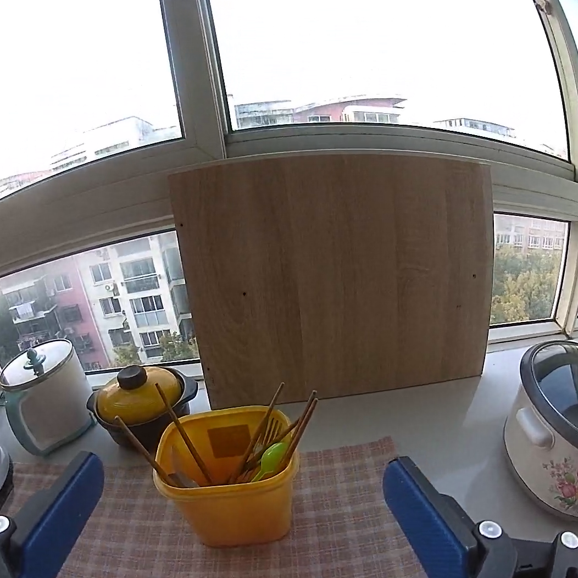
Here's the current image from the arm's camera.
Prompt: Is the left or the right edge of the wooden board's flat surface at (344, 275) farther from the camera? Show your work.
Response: Normal (right, down, forward): (0.10, 0.22, -0.97)
Result: the right edge

